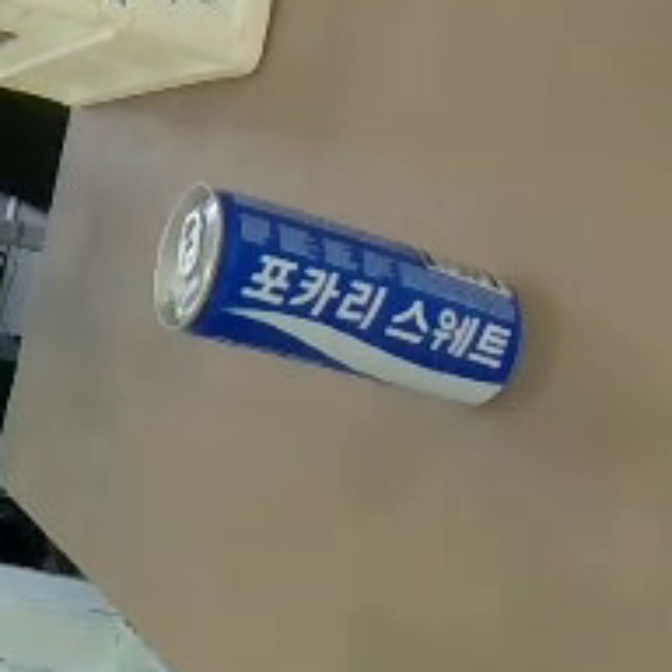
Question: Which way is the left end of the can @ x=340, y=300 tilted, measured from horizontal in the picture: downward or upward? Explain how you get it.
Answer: Ends: left x=159, y=252; right x=519, y=354
Result: upward

